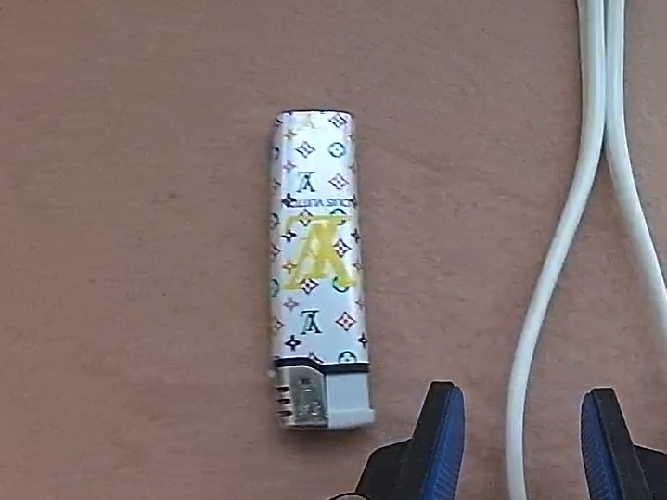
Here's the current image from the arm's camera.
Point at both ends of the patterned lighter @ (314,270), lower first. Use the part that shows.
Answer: (324,429) and (316,110)
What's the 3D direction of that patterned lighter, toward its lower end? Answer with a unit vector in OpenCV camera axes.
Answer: [0.03, 0.95, -0.30]
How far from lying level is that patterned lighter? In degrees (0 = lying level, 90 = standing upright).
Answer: 1°
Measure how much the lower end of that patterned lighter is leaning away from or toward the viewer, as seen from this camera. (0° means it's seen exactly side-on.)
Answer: 16° toward
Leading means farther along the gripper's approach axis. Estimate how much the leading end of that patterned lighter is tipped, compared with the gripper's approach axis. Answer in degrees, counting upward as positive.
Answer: 58
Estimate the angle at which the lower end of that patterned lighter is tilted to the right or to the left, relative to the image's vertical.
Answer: 2° right
